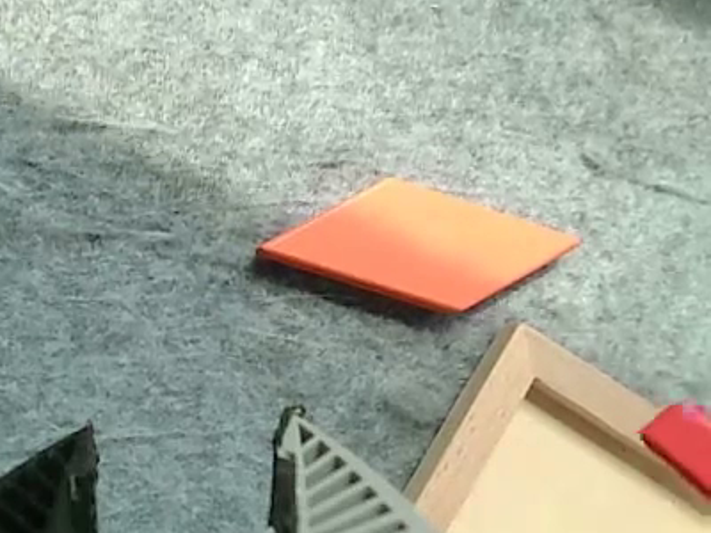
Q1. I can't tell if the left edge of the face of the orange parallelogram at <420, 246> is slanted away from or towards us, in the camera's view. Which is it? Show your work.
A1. Normal (right, down, forward): (0.33, -0.13, -0.94)
Result: towards us

